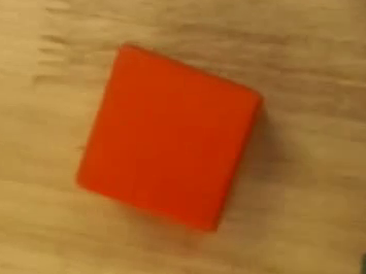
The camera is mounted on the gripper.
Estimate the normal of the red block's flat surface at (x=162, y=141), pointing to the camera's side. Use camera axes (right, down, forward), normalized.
x=-0.14, y=-0.02, z=-0.99

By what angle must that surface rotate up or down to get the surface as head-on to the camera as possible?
Turn it down by 1 degree.

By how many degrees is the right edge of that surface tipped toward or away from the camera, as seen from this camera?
Toward by 9 degrees.

